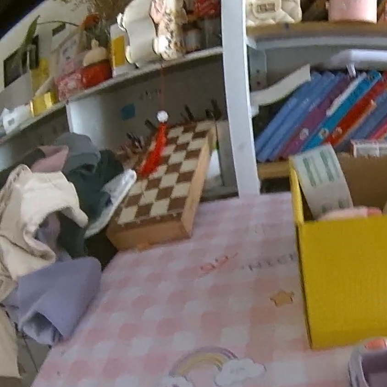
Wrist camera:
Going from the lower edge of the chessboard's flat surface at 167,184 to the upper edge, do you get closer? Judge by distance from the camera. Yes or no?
no
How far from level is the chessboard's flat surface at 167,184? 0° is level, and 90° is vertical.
25 degrees
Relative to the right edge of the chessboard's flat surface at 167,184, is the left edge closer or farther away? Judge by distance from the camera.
farther away
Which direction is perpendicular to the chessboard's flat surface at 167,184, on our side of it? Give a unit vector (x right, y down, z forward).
x=-0.32, y=-0.71, z=-0.63
